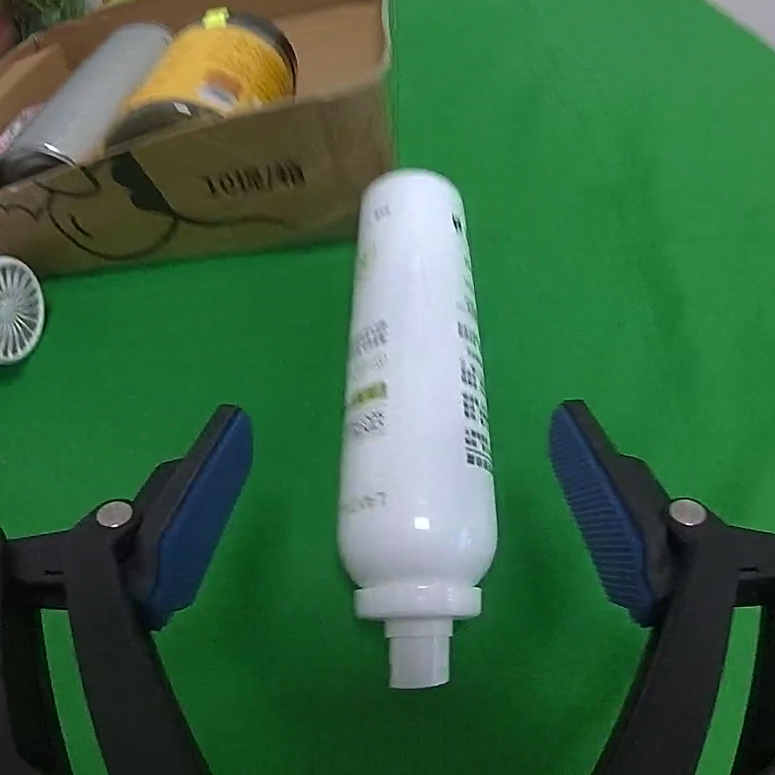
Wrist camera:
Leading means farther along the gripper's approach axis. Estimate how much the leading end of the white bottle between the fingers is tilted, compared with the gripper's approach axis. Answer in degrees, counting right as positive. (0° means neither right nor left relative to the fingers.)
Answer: 2
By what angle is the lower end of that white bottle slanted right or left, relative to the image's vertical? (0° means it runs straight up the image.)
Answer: left by 1°
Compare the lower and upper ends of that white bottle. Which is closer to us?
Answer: the lower end
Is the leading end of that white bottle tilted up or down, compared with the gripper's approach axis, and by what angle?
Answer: up by 36°
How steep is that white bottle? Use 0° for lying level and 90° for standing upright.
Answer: 2°
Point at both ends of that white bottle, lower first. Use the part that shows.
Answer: (411, 688) and (420, 170)
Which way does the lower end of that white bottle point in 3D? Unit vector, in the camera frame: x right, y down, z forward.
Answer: [-0.04, 0.89, -0.44]
